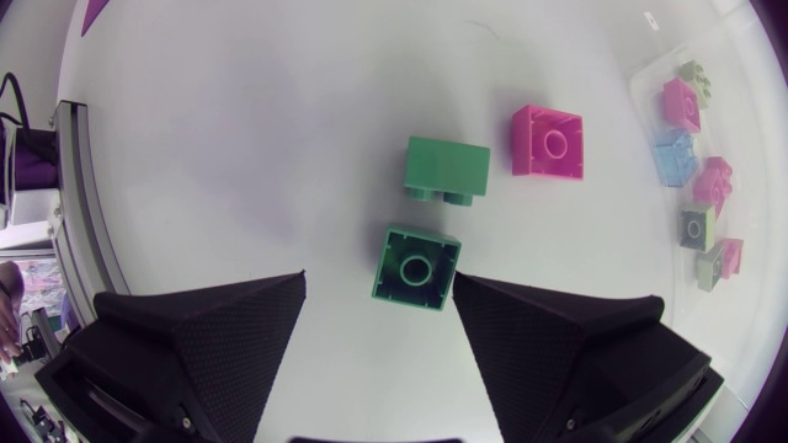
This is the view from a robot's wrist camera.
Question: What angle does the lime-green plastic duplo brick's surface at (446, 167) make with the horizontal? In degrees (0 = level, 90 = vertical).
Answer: 0°

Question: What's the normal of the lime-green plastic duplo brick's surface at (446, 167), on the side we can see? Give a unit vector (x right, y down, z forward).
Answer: (-0.01, 0.11, -0.99)

